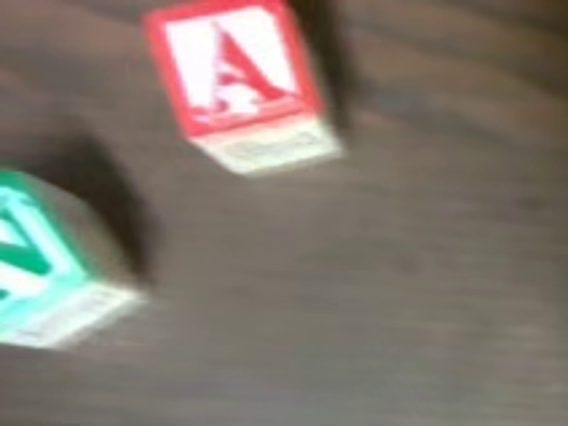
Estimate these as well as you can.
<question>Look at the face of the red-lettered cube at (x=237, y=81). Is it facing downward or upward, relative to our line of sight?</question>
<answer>up</answer>
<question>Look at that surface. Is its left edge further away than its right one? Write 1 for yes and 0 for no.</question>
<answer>1</answer>
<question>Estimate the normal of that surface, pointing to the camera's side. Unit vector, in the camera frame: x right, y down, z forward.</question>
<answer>(-0.26, -0.21, -0.94)</answer>
